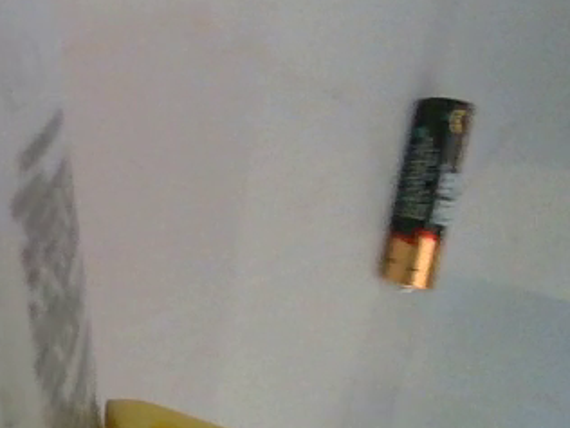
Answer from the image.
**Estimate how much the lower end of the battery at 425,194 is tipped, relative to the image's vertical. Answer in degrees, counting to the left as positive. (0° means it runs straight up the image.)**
12

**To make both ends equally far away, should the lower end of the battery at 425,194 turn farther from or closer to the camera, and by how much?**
Turn it 4° farther from the camera

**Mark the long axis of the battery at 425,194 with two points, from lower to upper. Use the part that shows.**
404,288 and 445,97

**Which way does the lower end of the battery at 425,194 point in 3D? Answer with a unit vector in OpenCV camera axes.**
x=-0.21, y=0.98, z=-0.01

